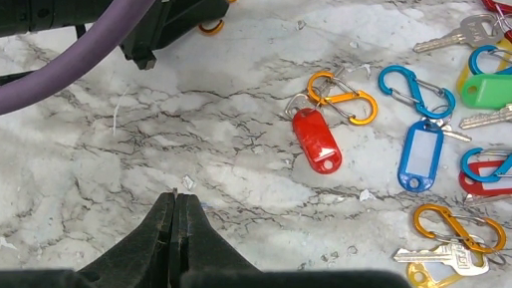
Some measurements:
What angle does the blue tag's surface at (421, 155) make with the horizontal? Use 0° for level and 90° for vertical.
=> 3°
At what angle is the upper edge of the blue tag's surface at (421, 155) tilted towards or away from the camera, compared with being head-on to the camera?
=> 9° away from the camera
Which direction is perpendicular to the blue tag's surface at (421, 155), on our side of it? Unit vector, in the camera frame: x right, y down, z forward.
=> (-0.11, -0.18, -0.98)
